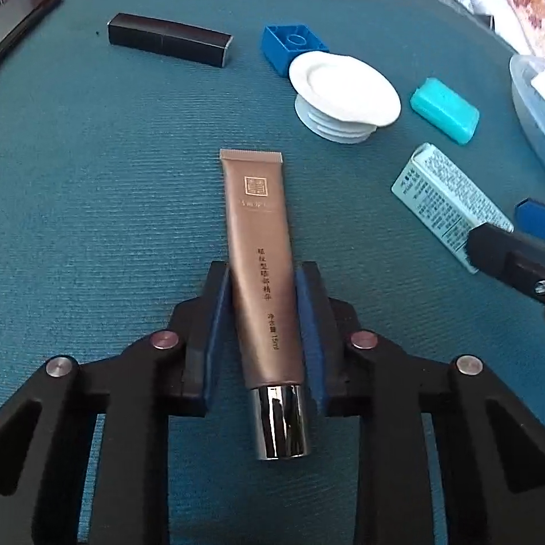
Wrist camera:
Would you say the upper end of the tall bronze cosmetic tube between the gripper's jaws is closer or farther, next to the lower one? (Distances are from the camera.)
Farther
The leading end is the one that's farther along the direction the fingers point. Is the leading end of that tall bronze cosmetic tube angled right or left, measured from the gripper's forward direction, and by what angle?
Left by 7°
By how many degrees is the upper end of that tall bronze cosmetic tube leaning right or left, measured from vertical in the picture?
Left by 7°
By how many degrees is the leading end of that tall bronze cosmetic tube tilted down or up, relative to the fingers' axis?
Up by 36°
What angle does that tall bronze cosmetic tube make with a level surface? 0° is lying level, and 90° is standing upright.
1°
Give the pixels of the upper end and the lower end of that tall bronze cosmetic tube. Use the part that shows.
x=246, y=146 and x=285, y=458
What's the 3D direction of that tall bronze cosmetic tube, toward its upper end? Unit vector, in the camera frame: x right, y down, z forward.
(-0.12, -0.91, 0.40)
